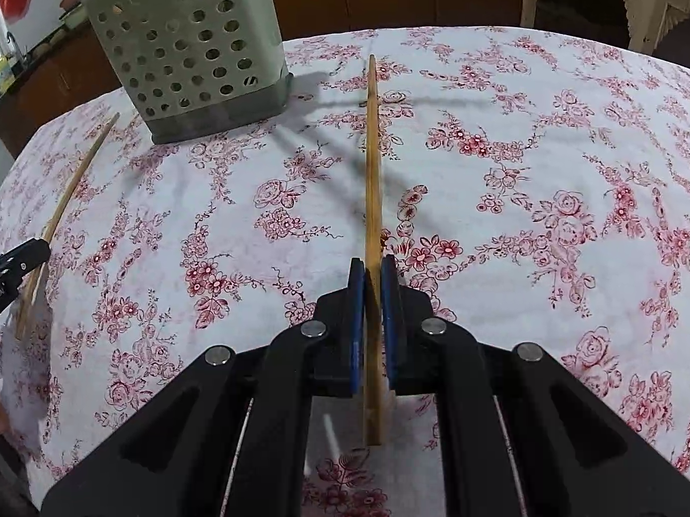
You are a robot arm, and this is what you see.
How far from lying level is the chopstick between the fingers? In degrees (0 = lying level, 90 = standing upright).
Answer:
1 degree
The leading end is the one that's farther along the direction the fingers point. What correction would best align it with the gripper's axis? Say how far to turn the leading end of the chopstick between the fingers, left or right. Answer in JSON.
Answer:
{"turn": "none", "degrees": 0}
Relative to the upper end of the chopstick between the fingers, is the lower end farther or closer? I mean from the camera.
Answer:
closer
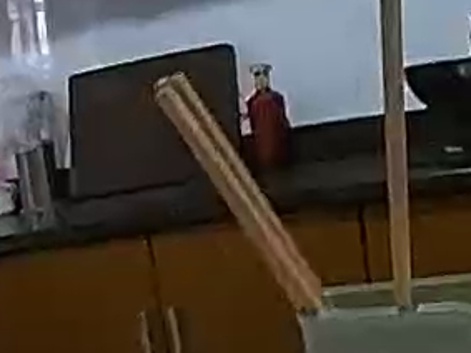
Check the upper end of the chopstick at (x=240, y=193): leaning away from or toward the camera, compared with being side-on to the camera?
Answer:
toward
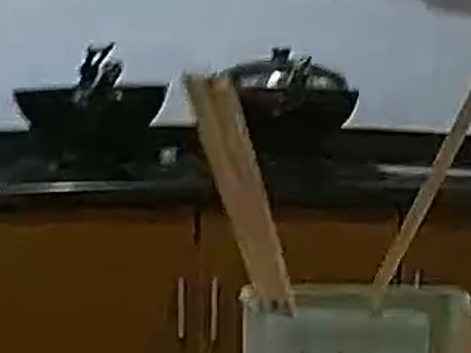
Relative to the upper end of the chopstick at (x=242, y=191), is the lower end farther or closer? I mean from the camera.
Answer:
farther
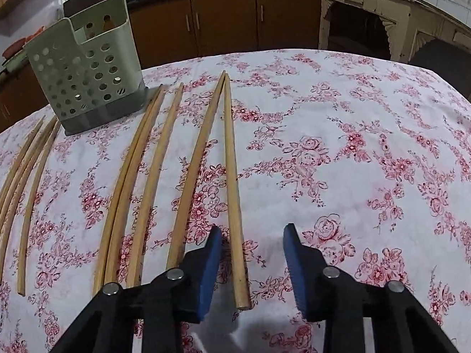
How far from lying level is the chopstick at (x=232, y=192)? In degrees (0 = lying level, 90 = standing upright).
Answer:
1 degree
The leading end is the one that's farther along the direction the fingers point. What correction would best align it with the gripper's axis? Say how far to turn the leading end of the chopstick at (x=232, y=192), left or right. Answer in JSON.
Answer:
{"turn": "right", "degrees": 8}
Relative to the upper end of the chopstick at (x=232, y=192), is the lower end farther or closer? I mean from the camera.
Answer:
closer
